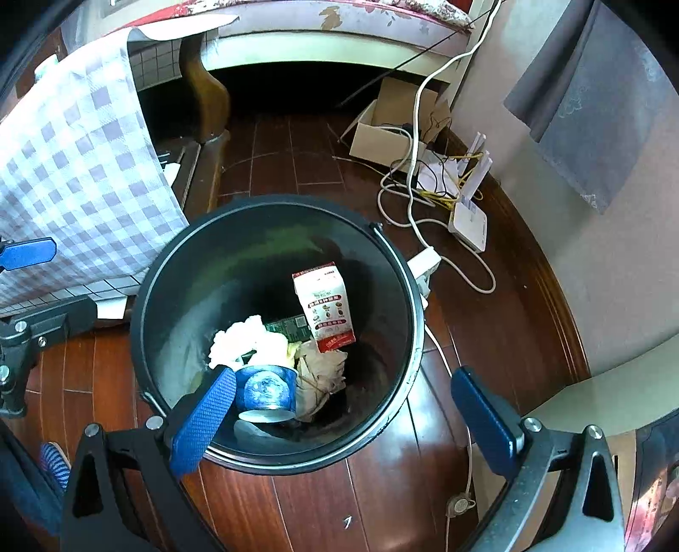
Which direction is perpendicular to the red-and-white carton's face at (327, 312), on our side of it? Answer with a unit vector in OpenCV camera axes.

(0.19, 0.62, -0.76)

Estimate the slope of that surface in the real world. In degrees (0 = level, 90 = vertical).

69°

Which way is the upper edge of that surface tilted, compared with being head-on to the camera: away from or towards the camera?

towards the camera

